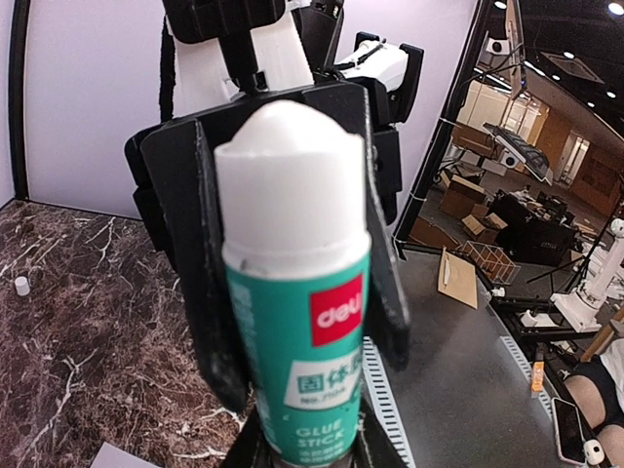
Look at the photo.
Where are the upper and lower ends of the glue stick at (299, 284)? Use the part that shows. (283, 100) and (317, 467)
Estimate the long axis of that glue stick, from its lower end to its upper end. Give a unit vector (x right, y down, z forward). [-0.07, -0.93, -0.35]
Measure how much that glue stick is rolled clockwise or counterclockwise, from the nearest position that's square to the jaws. Counterclockwise by 3 deg
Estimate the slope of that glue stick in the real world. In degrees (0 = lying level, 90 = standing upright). 69 deg
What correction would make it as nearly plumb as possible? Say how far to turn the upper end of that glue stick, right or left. Turn it right by 21 deg
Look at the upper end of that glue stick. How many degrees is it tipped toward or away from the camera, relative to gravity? Away from the camera by 4 deg
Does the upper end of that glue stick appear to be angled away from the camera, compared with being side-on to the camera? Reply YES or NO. NO
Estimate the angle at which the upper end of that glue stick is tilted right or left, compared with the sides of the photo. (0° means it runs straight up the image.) Left by 5 deg
